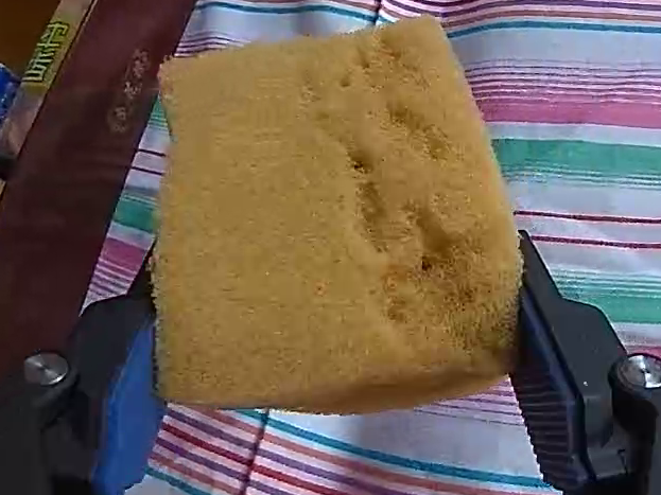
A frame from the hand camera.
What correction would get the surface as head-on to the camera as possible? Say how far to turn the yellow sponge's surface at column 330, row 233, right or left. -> turn it right by 4 degrees
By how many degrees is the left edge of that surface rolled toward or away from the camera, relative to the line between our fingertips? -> away by 3 degrees
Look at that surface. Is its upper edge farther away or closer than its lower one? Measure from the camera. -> farther away
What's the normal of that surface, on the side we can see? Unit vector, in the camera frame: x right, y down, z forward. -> [-0.06, -0.38, -0.92]
